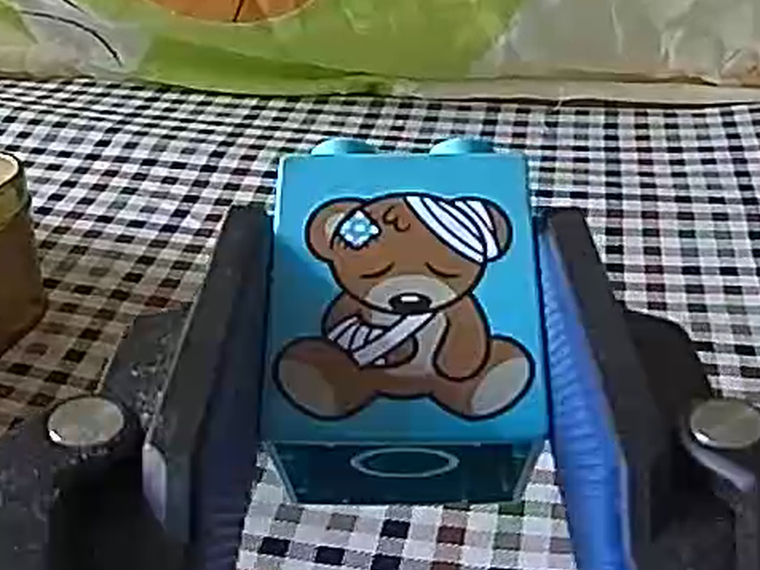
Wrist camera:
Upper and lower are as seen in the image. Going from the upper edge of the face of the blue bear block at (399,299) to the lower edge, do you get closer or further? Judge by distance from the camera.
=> closer
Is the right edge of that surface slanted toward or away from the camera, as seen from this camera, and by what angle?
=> toward by 2°
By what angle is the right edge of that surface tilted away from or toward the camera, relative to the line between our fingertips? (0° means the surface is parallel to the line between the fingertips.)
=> toward by 2°
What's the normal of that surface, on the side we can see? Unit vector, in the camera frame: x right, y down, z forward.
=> x=-0.05, y=-0.44, z=-0.90
